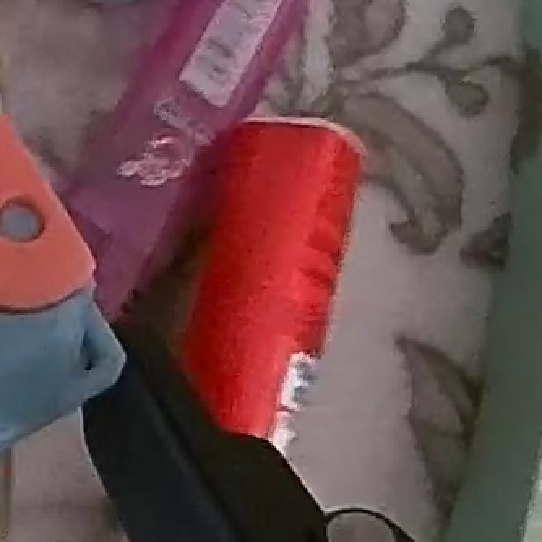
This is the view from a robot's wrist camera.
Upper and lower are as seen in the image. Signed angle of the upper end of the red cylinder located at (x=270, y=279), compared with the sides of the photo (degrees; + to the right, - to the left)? 12
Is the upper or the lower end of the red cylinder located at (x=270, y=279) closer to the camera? the lower end
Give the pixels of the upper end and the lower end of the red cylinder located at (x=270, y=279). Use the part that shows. (x=299, y=118) and (x=232, y=438)
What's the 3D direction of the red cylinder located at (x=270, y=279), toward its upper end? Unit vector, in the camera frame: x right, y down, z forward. x=0.19, y=-0.95, z=0.26
